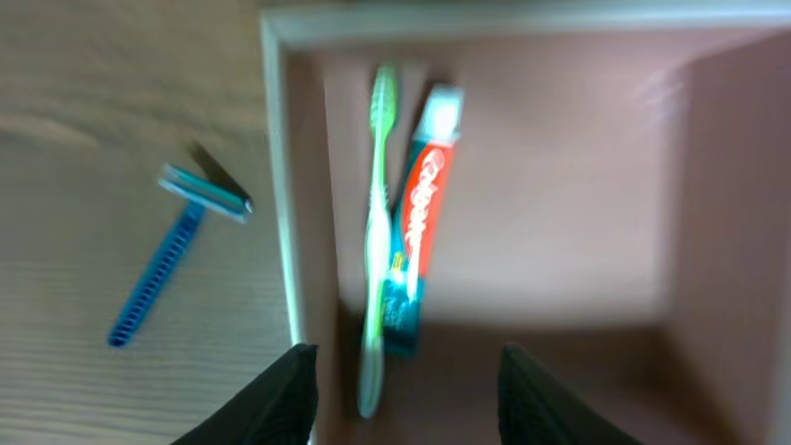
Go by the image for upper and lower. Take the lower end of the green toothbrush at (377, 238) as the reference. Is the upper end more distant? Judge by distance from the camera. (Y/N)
N
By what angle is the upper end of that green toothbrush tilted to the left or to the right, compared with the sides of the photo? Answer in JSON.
{"direction": "right", "degrees": 2}
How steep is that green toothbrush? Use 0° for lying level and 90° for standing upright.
5 deg
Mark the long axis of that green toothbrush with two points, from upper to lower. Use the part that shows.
(384, 65) and (370, 417)
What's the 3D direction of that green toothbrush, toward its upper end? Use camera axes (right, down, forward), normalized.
[0.04, -0.99, -0.10]
